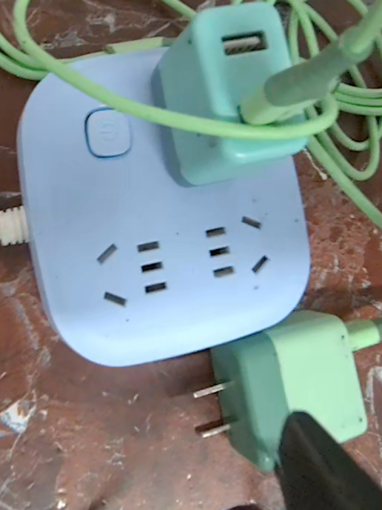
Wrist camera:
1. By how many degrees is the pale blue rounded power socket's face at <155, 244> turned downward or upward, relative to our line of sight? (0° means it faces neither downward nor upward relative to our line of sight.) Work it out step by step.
Normal (right, down, forward): (0.39, 0.00, -0.92)
Result: up by 1 degree
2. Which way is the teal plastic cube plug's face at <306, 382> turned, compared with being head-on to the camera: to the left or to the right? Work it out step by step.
Normal (right, down, forward): (0.44, 0.01, -0.90)
Result: right
